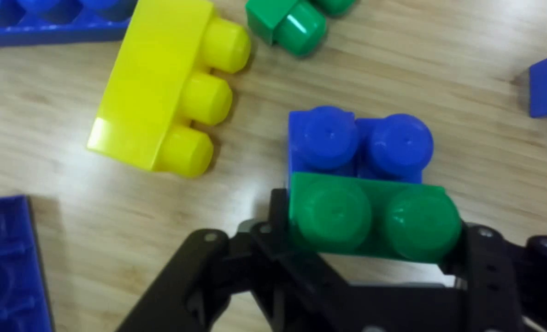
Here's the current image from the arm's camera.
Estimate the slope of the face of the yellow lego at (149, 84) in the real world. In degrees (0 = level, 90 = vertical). 3°
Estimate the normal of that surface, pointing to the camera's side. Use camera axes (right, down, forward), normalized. [-0.03, -0.03, -1.00]
